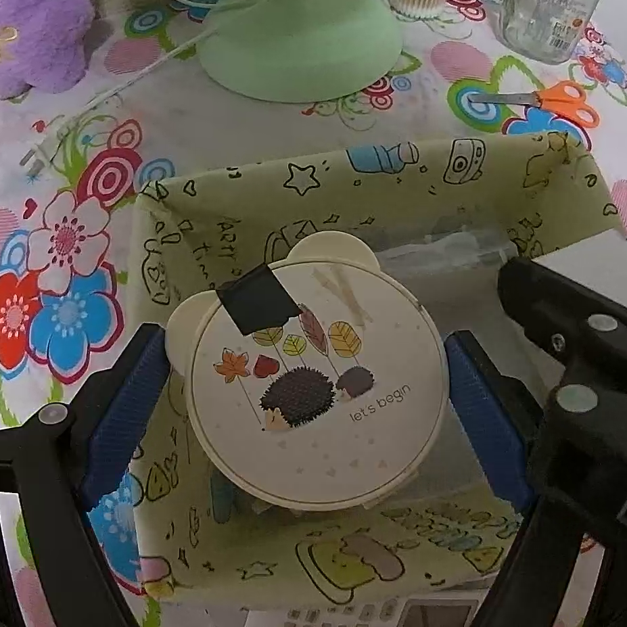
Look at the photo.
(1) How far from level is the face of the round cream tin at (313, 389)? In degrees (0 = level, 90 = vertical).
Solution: 3°
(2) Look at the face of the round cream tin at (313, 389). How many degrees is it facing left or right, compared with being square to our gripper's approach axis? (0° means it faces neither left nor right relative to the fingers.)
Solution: Right by 1°
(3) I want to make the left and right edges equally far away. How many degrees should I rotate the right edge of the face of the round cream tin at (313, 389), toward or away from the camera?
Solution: Turn it toward the camera by 3°
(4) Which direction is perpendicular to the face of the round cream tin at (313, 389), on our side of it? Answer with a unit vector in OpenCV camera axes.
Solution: x=0.05, y=-0.23, z=-0.97
